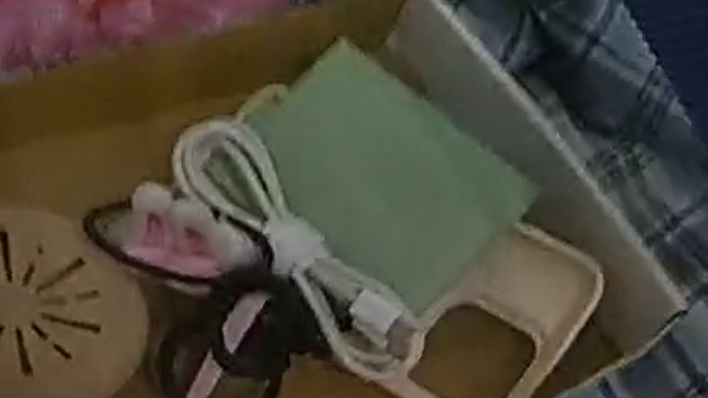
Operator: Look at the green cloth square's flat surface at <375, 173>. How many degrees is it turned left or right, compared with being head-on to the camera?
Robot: 6 degrees left
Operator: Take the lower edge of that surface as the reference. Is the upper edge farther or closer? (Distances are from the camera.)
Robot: Farther
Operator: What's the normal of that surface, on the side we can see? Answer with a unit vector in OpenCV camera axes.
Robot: [-0.12, -0.31, -0.95]
